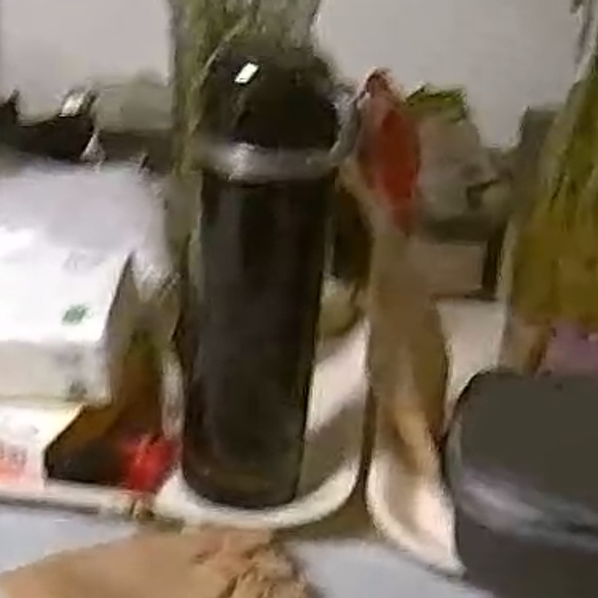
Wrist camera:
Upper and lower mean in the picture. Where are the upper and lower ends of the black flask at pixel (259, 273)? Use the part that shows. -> (275, 42) and (238, 507)
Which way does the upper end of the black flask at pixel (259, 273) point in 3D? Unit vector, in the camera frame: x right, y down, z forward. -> [0.11, -0.89, -0.44]
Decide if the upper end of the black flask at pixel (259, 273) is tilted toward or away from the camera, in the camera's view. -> toward the camera
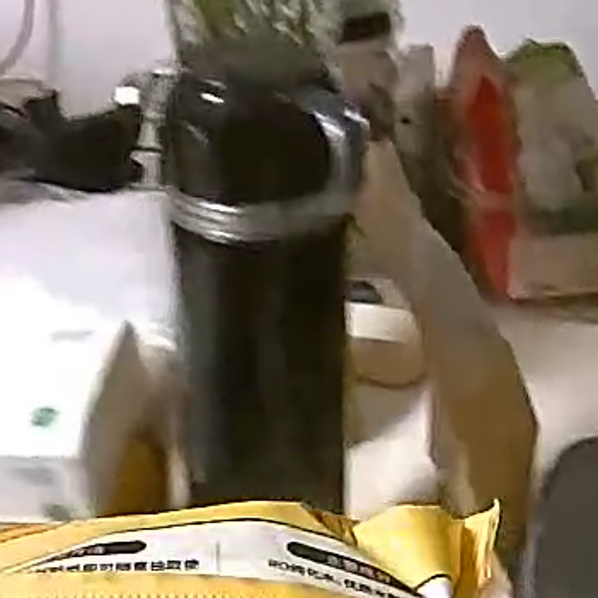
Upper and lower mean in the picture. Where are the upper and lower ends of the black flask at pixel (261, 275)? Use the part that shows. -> (253, 40) and (267, 511)
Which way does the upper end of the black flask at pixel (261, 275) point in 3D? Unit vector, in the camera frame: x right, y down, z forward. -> [-0.01, -0.87, -0.49]
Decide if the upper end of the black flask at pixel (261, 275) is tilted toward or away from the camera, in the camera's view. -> toward the camera
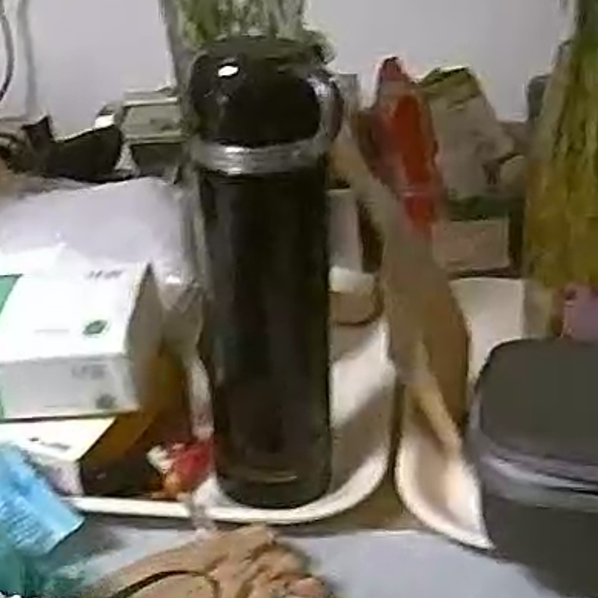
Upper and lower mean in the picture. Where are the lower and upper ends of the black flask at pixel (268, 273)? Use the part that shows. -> (268, 509) and (261, 38)
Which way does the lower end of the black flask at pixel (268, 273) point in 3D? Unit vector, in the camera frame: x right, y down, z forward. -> [-0.02, 0.90, 0.44]
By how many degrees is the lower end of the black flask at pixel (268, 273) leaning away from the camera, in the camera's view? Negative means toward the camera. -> 26
